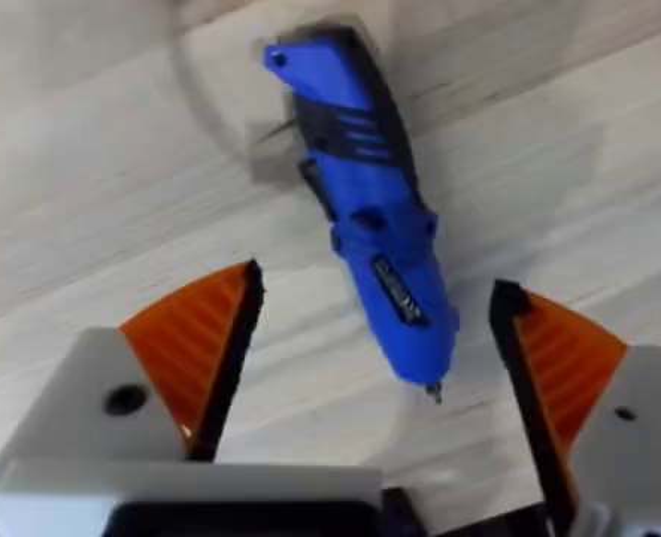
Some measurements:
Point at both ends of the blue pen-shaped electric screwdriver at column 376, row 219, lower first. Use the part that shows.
column 433, row 400 and column 317, row 29
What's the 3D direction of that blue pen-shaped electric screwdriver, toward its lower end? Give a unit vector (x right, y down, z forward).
x=0.31, y=0.88, z=0.37
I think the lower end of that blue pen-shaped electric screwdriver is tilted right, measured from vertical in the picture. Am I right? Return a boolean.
true
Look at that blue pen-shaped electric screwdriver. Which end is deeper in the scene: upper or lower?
the lower end
